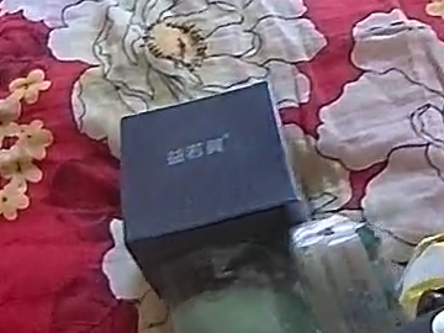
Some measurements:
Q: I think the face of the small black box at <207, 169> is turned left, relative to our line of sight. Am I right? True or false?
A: true
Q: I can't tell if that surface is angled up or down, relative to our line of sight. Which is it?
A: up
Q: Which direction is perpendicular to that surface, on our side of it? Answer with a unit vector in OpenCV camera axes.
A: [-0.27, -0.66, -0.70]
